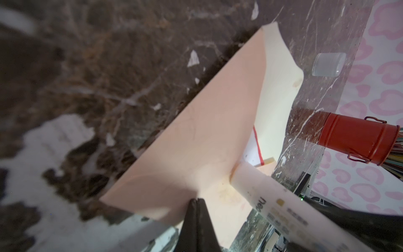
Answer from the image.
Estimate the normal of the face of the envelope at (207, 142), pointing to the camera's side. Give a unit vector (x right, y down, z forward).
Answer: [0.64, 0.30, -0.70]
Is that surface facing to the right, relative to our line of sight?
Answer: Yes
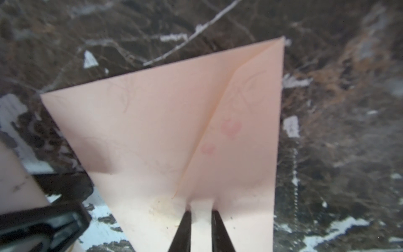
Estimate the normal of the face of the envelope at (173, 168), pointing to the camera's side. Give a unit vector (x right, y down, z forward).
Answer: [-0.09, 0.43, -0.90]
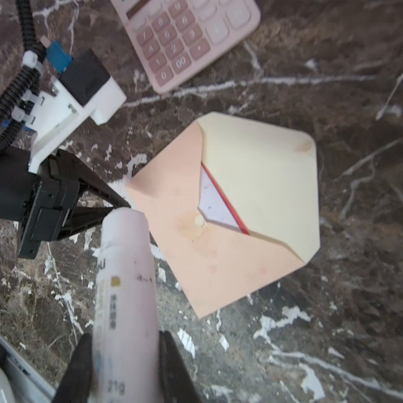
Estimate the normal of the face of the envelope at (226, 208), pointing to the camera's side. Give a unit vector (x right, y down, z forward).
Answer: [-0.20, -0.01, -0.98]
